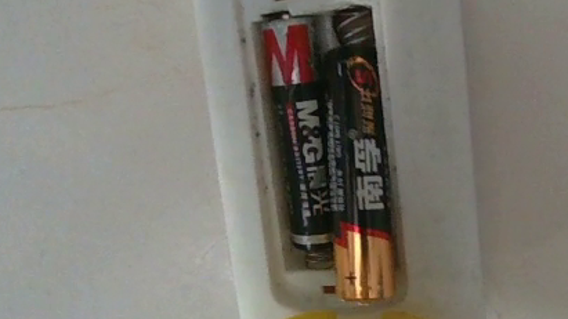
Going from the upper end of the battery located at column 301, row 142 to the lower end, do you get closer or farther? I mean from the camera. farther
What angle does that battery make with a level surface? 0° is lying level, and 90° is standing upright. 1°
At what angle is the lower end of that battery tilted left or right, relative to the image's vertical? right by 6°
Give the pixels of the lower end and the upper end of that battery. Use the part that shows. column 314, row 270 and column 288, row 14
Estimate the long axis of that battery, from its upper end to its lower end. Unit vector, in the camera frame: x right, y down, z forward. [0.11, 0.98, 0.16]
